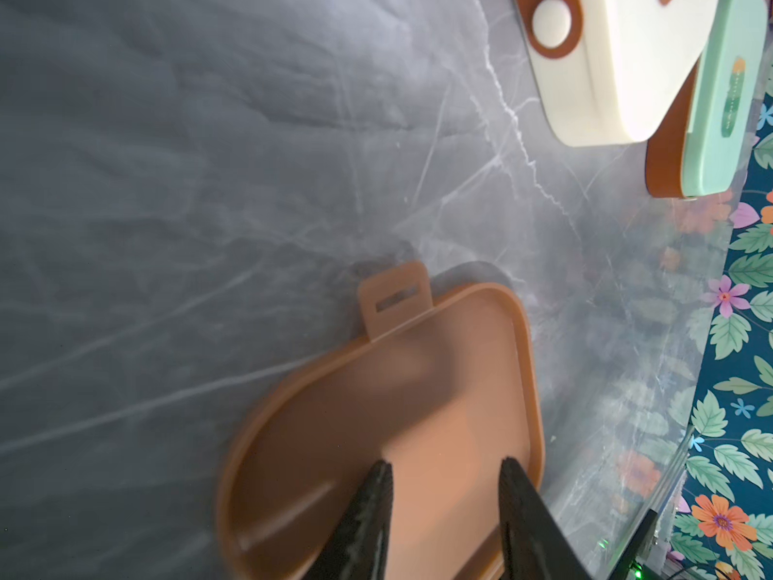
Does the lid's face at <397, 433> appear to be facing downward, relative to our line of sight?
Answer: Yes
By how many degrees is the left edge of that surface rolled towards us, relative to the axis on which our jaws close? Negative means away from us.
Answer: 41
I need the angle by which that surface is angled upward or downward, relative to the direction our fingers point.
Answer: 11° up
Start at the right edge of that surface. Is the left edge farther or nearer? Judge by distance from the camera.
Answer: Nearer
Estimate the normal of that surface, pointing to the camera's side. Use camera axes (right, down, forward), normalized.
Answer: (0.51, 0.20, -0.84)
